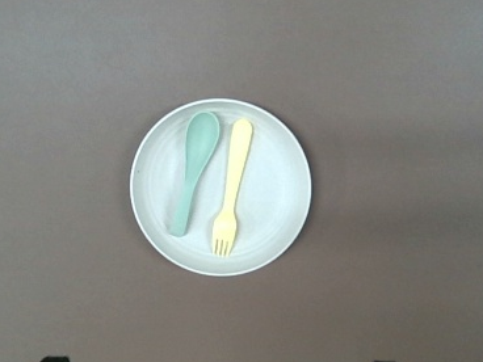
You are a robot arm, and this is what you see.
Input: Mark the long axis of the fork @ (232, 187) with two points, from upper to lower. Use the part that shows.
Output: (244, 118) and (219, 256)
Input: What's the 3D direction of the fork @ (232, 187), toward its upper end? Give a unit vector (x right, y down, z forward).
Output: [0.18, -0.97, -0.15]
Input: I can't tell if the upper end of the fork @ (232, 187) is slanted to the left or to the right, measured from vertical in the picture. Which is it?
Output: Right
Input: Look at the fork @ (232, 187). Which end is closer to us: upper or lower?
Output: Upper
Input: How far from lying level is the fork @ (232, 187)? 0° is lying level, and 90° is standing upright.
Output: 1 degree
